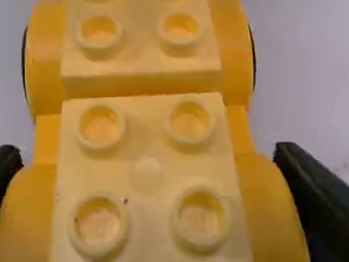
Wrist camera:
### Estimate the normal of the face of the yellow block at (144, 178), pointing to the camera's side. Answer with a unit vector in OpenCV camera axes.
x=0.07, y=-0.39, z=-0.92

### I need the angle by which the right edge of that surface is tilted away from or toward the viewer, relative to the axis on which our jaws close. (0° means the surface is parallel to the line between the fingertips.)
2 degrees away from the viewer

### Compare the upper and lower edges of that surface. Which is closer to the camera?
the lower edge

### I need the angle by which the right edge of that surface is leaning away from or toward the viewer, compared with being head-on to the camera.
0 degrees

